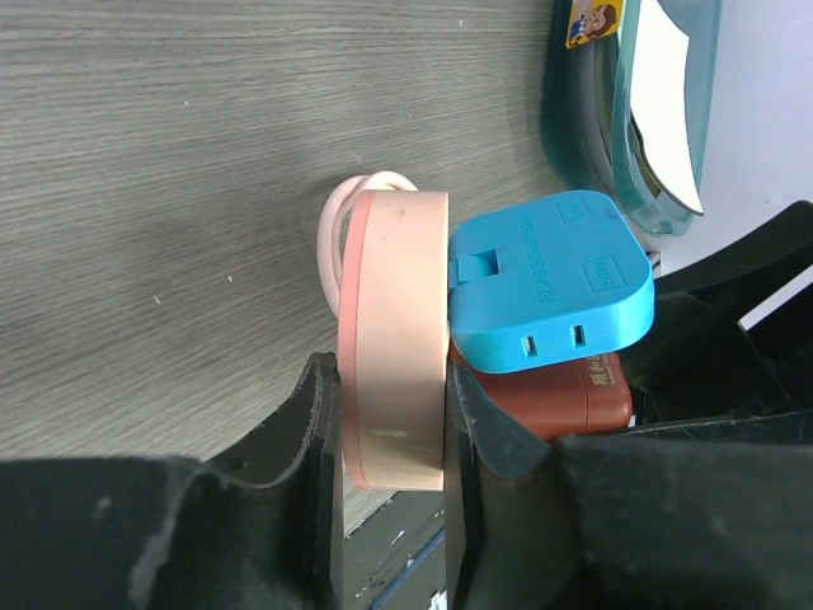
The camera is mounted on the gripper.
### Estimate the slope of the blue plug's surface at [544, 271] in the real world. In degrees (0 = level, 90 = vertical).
82°

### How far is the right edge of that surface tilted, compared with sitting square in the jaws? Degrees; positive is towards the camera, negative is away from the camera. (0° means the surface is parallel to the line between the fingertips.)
18

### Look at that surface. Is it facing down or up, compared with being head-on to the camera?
Up

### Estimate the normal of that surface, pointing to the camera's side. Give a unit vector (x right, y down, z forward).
[-0.30, -0.74, -0.60]

